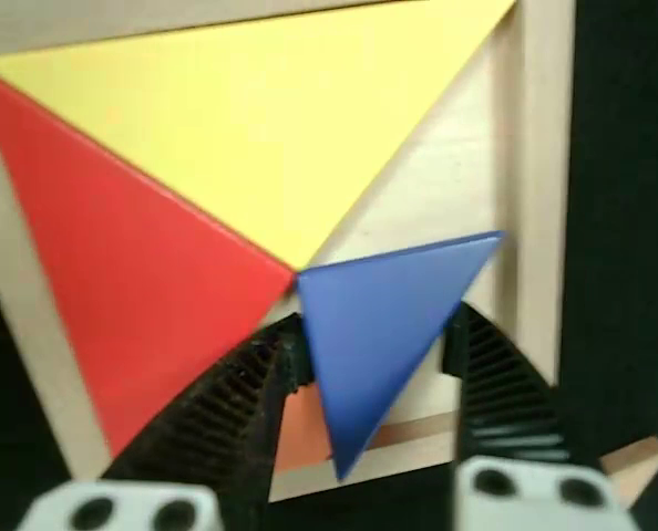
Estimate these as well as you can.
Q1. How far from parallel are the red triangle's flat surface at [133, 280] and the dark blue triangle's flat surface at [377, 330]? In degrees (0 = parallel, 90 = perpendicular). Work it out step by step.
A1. Normal (right, down, forward): [0.12, 0.38, -0.92]
Other normal: [0.13, 0.34, -0.93]
Result: 3°.

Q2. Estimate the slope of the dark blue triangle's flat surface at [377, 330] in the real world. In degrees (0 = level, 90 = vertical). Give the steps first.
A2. Normal (right, down, forward): [0.13, 0.34, -0.93]
Up: [0.13, 0.38, -0.92]
Result: 2°.

